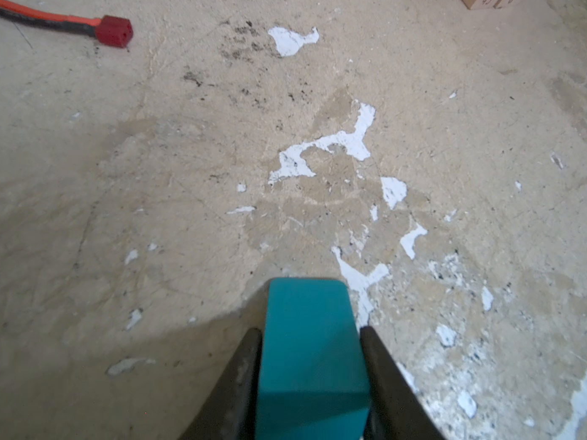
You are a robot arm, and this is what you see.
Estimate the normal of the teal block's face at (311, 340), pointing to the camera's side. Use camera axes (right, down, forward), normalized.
(0.03, -0.87, -0.50)
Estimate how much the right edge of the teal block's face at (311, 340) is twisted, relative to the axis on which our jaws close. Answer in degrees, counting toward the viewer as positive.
-3
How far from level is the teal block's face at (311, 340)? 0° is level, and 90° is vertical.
43°
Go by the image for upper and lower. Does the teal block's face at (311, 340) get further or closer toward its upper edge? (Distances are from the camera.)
further
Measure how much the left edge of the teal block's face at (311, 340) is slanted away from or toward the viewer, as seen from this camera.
5° toward the viewer
